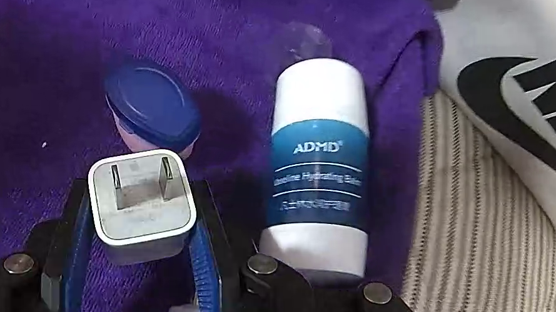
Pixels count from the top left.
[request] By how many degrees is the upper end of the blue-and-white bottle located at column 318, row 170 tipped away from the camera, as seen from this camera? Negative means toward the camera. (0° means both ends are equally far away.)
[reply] 25
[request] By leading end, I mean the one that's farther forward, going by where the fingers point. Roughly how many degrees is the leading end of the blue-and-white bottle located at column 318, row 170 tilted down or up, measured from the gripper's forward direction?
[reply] 45° up
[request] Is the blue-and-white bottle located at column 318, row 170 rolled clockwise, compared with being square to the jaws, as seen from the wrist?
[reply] Yes
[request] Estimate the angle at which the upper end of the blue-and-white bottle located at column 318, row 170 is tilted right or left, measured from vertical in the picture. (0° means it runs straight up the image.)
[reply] 6° right
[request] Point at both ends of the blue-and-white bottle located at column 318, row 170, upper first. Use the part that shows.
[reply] column 324, row 57 and column 302, row 282
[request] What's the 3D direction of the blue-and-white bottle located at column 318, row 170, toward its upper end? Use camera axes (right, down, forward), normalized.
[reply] [0.12, -0.90, 0.42]
